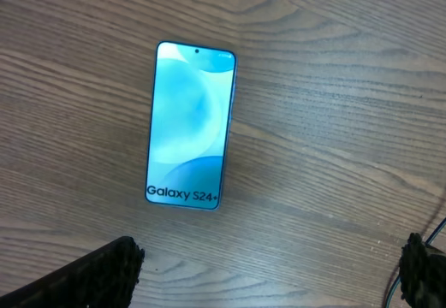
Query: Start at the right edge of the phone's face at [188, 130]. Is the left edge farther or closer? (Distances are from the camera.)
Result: farther
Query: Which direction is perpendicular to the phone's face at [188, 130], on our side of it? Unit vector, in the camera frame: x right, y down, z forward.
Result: [-0.11, 0.16, -0.98]
